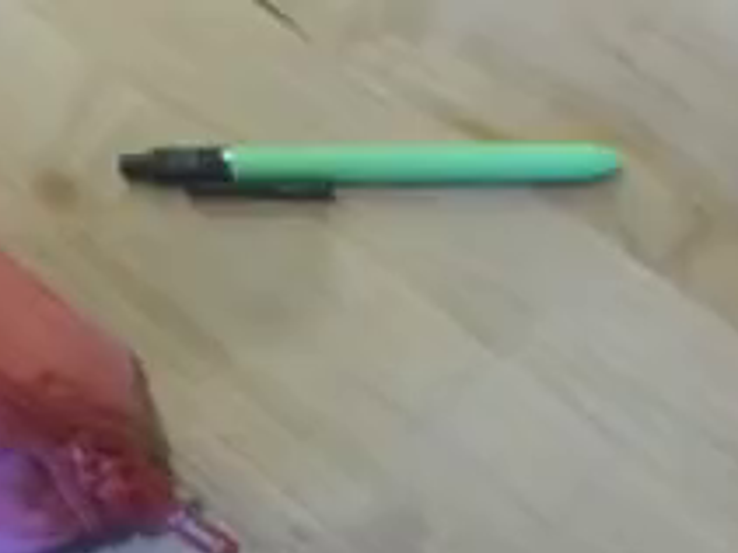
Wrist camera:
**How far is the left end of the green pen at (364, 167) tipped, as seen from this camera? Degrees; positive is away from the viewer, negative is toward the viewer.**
-1

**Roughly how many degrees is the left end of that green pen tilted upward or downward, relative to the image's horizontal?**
Downward by 2 deg.

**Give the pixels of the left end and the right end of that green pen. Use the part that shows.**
(120, 175) and (621, 159)

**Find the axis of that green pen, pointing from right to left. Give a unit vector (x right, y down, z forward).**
x=-1.00, y=0.00, z=-0.03

